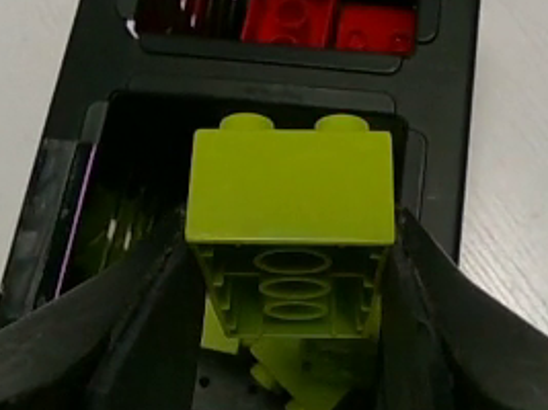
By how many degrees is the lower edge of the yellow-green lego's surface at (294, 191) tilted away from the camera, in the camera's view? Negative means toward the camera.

-23

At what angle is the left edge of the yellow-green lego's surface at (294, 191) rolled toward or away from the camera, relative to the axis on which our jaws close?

1° toward the camera

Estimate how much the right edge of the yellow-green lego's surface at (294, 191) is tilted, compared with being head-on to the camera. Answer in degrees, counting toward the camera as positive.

1

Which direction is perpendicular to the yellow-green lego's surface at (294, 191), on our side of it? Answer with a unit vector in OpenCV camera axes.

[-0.04, -0.37, -0.93]

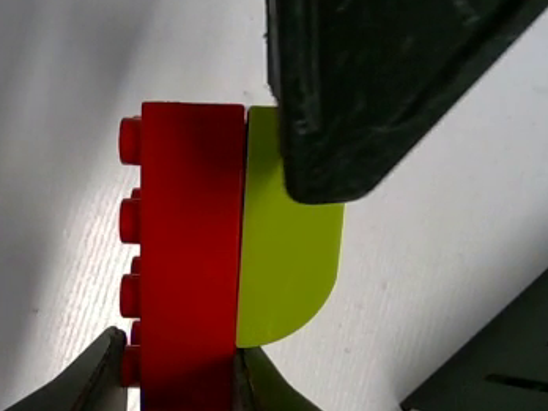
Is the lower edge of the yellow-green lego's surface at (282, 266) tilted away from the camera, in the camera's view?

yes

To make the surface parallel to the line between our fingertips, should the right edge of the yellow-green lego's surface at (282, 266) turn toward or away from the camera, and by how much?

turn it 2° away from the camera

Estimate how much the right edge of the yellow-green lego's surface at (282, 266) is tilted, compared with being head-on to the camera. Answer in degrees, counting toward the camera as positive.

-5

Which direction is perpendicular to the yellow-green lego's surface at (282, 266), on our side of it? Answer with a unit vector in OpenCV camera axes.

[0.07, 0.14, -0.99]

